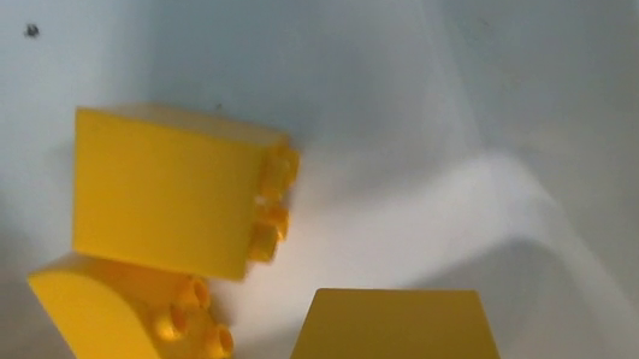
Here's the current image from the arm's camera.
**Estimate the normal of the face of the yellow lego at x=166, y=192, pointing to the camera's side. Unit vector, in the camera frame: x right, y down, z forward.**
x=-0.11, y=0.19, z=-0.98

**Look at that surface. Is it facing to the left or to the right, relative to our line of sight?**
left

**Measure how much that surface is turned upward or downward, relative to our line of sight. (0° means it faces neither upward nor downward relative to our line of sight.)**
14° down

